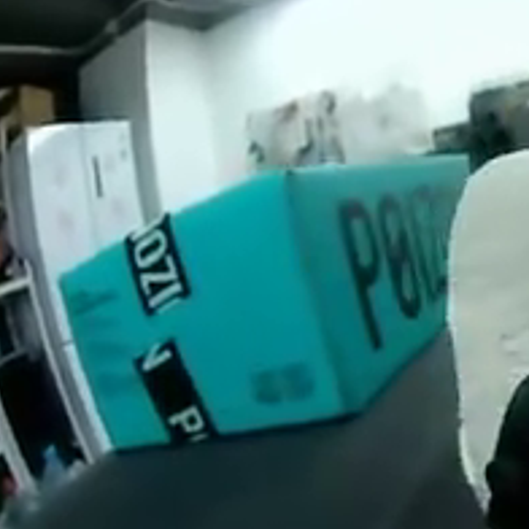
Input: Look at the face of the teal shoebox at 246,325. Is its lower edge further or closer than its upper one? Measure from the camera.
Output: Further.
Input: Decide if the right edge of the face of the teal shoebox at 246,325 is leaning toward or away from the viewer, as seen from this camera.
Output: Toward.
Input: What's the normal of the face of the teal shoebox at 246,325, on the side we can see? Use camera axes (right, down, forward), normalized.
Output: [-0.56, 0.20, -0.80]
